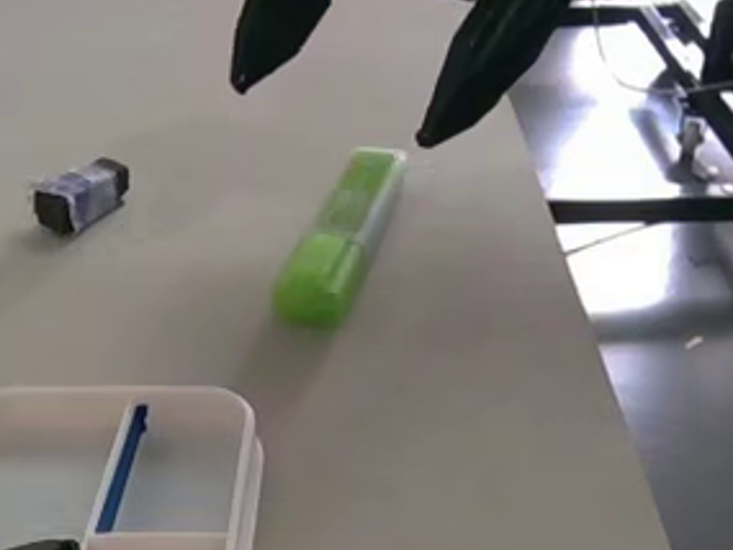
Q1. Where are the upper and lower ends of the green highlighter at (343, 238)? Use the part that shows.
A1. (390, 145) and (297, 327)

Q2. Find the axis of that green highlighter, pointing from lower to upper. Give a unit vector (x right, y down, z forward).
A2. [0.24, -0.51, 0.82]

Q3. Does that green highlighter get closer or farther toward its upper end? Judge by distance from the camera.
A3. Farther

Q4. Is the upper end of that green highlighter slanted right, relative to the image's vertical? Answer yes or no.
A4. Yes

